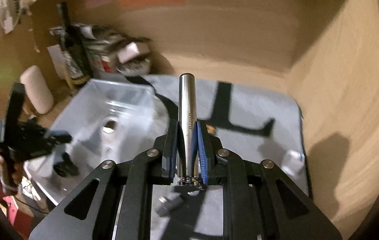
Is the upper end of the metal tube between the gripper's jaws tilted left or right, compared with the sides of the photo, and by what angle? 0 degrees
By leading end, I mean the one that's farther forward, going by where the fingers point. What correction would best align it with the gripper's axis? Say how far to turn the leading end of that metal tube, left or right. 0 degrees
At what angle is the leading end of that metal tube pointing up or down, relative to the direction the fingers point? Up by 34 degrees
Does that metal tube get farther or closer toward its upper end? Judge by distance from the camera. Farther
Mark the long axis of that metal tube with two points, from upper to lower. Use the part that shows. 187,73 and 187,184
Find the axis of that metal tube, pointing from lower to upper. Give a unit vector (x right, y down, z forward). [-0.01, -0.87, 0.49]
